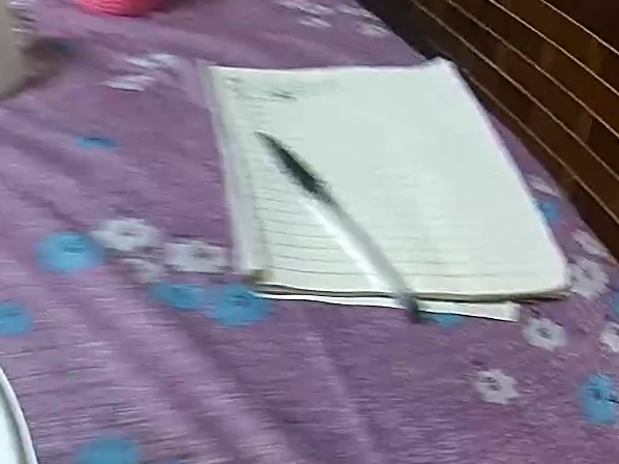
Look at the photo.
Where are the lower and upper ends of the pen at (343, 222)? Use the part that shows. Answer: (420, 321) and (258, 131)
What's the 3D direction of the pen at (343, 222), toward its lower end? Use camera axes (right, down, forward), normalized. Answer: x=0.57, y=0.65, z=-0.51
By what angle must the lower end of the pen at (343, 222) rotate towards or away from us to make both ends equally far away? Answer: Turn it 30 deg away from us
